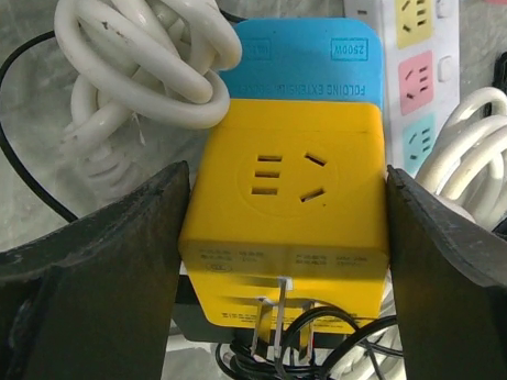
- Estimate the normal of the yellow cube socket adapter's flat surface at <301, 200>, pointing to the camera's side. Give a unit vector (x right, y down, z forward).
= x=-0.09, y=-0.56, z=-0.82
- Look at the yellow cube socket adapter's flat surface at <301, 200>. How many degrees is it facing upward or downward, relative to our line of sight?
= up by 33°
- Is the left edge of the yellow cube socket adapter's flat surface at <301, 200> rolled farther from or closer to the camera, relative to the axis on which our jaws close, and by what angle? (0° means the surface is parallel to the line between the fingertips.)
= 0°
